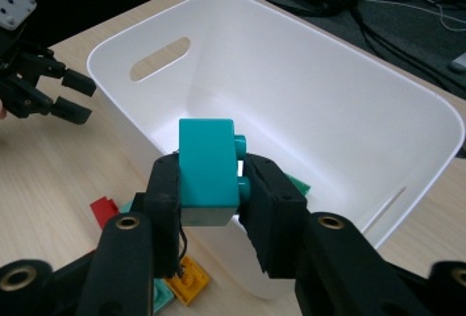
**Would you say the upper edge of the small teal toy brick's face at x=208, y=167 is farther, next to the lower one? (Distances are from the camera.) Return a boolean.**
True

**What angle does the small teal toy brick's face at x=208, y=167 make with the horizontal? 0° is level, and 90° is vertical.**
11°.

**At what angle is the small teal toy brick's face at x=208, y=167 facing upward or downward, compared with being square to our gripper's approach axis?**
41° upward.

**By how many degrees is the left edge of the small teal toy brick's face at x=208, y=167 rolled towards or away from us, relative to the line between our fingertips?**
1° away from us.

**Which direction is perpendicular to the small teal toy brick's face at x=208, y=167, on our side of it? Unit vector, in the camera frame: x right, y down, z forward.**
x=0.14, y=-0.39, z=-0.91

